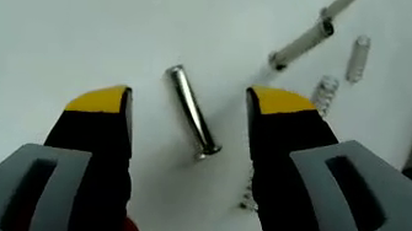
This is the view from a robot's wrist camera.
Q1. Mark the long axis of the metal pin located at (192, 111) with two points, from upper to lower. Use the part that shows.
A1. (174, 66) and (210, 156)

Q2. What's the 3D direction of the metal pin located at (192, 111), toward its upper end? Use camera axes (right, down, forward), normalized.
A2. (-0.37, -0.92, 0.09)

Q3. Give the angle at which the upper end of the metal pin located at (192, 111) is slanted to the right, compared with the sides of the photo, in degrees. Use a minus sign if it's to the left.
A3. -22

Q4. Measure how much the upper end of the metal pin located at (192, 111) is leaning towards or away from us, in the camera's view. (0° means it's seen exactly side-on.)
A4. away from us by 8 degrees

